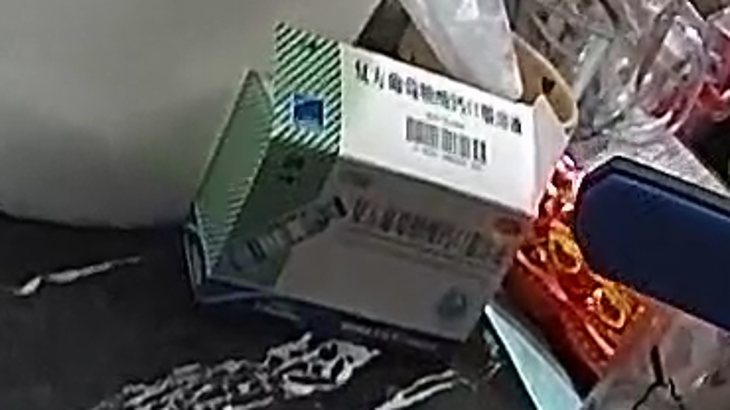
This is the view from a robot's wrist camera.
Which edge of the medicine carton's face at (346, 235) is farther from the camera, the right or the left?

Right

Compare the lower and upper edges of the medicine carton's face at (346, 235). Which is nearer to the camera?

Upper

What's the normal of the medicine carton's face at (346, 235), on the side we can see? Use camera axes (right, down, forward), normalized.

[0.26, 0.62, -0.74]

